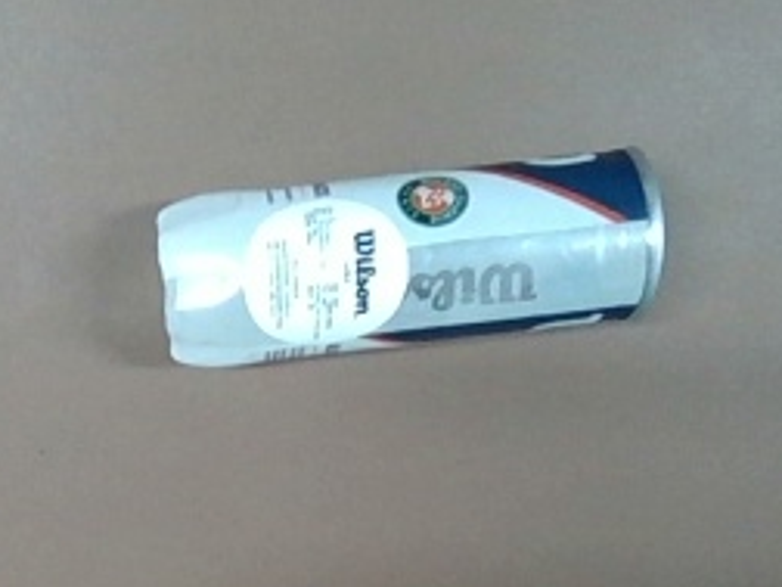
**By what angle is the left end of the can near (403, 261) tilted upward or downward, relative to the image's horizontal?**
downward by 6°

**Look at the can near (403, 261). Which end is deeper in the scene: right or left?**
the right end

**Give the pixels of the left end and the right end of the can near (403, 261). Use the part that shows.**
(162, 288) and (662, 233)

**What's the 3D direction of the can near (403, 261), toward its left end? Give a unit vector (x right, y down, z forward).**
[-0.98, 0.09, -0.18]

